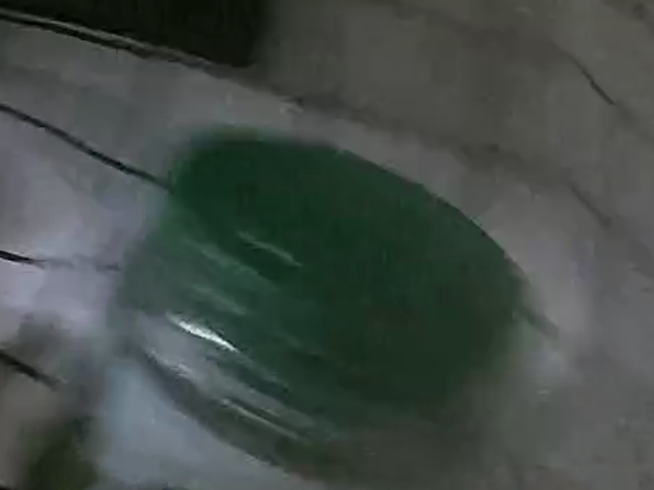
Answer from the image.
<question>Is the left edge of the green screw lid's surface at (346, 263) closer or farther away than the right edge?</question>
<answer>closer</answer>
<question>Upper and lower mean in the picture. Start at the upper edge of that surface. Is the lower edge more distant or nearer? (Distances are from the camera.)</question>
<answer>nearer</answer>
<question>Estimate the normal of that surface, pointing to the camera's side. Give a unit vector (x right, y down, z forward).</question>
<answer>(0.31, -0.78, -0.54)</answer>
